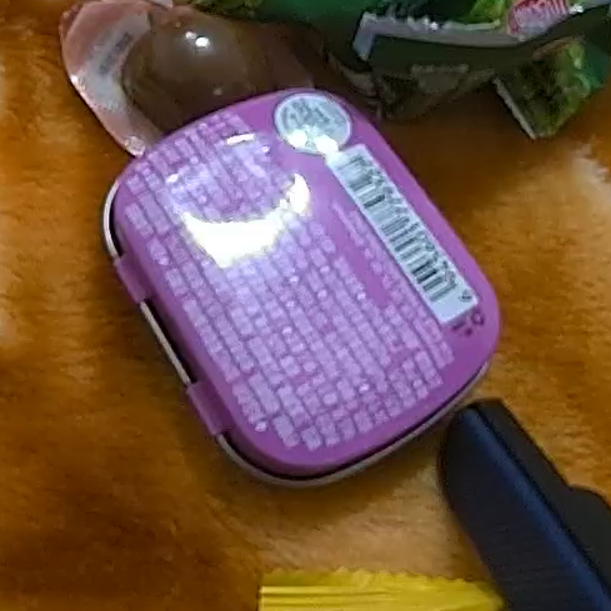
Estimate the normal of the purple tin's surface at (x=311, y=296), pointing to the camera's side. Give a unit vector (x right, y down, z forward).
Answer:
x=0.19, y=-0.36, z=-0.91
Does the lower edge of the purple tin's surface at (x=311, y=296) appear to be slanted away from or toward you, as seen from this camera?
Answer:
Toward me
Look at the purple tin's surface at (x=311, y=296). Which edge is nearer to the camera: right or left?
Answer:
The left edge
